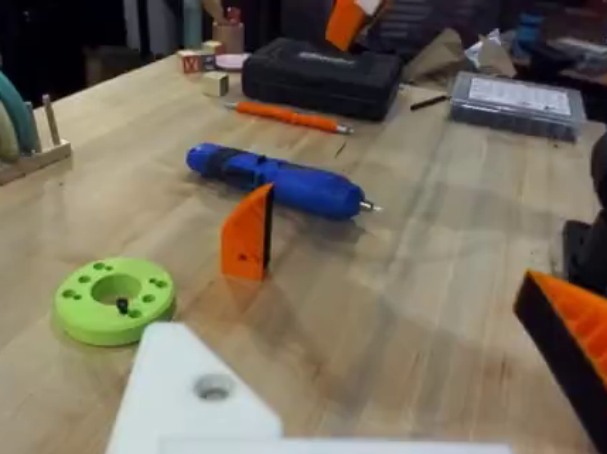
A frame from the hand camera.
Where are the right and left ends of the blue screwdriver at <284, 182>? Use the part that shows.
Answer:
<378, 212> and <188, 151>
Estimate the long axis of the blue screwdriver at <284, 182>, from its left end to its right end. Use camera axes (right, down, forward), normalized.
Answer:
[0.89, 0.31, -0.34]
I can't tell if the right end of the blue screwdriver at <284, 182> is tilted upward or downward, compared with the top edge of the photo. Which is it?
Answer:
down
